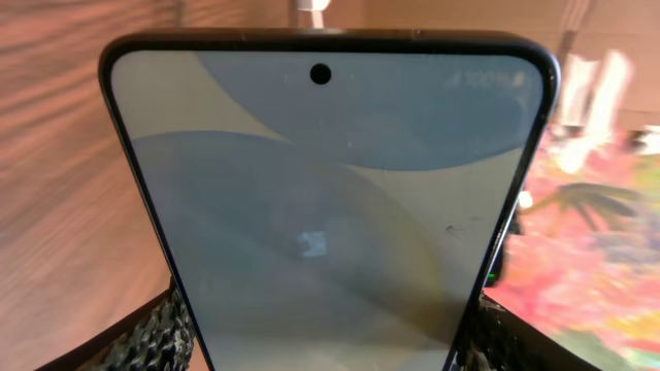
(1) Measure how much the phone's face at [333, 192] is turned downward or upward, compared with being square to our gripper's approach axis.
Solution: 3 deg downward
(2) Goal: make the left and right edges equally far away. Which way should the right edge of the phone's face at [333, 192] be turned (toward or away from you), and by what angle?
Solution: Turn it 3 deg away from me
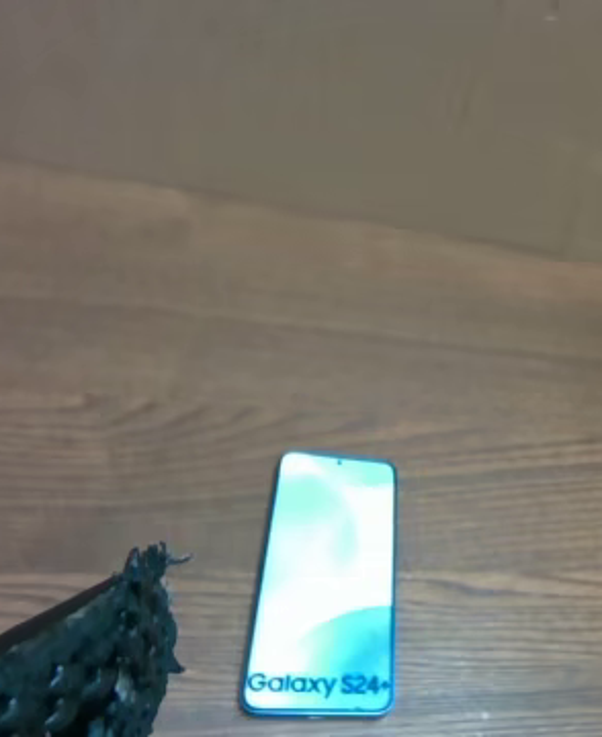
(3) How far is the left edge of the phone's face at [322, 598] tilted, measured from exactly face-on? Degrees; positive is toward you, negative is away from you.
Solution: 6
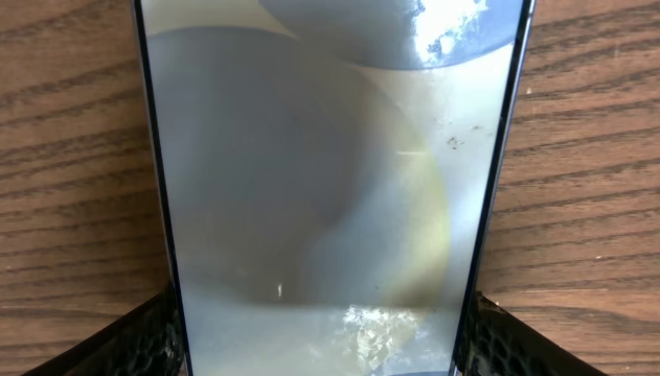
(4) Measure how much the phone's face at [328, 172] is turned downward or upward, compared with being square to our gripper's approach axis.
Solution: 7 deg upward
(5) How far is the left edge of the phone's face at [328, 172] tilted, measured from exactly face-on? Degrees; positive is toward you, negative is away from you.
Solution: 0
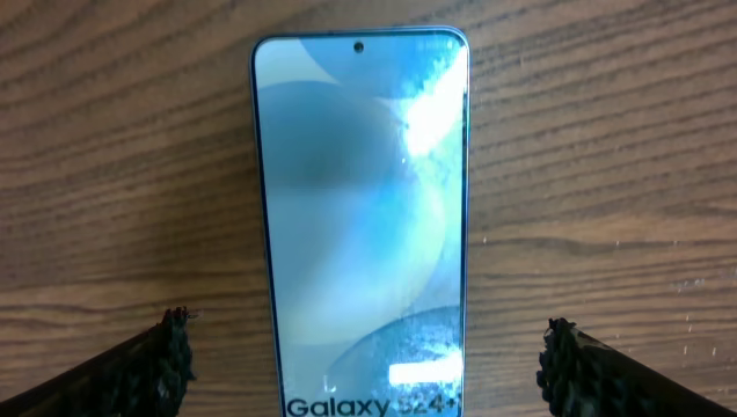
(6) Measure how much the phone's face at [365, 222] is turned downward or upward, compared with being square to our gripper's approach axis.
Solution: 15 deg upward
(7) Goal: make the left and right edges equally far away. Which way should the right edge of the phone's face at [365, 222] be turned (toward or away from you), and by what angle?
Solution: 0 deg
